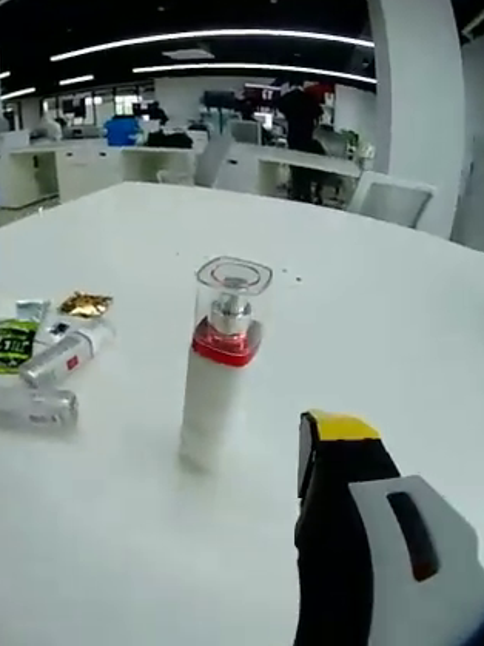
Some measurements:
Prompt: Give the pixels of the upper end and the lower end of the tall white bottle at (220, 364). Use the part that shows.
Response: (235, 257) and (196, 468)

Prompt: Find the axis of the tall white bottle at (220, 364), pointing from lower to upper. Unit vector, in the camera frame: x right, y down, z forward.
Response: x=0.14, y=-0.87, z=-0.47

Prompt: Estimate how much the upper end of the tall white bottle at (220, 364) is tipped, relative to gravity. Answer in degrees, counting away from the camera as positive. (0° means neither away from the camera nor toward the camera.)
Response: 6

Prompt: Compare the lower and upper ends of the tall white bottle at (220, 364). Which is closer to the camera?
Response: the upper end

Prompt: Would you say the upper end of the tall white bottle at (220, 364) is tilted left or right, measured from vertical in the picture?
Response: right

